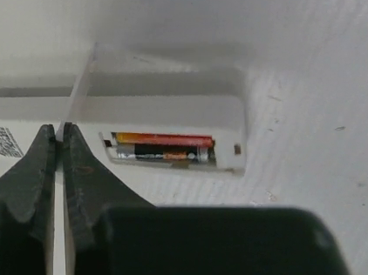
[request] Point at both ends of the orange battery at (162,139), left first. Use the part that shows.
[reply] (115,137) and (213,141)
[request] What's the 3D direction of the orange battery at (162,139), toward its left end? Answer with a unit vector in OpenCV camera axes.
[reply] (-0.99, -0.02, 0.13)
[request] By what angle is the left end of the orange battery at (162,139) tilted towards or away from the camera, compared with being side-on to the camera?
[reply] 11 degrees away
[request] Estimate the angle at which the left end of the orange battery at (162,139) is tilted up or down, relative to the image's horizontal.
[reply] 2 degrees up
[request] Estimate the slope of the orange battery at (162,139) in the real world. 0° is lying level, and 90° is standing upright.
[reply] 4 degrees
